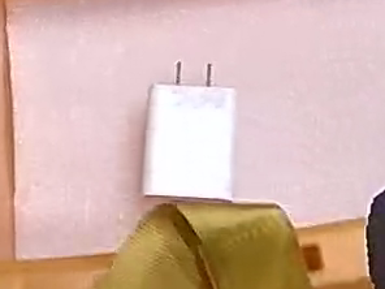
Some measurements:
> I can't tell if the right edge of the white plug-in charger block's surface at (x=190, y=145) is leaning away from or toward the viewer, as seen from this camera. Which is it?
away from the viewer
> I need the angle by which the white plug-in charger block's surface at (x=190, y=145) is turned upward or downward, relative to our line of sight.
17° upward
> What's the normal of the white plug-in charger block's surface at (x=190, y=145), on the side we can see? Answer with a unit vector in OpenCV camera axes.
(0.15, -0.28, -0.95)
